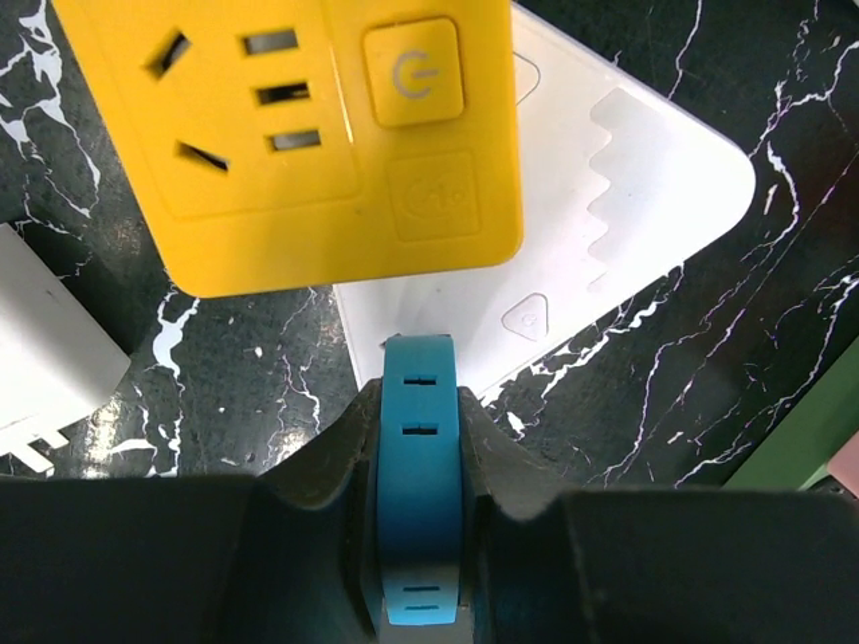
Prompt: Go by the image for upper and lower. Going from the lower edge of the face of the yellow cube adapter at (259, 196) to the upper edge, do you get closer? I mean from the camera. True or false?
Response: True

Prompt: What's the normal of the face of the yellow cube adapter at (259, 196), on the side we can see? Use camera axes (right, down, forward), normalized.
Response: x=-0.02, y=0.50, z=-0.87

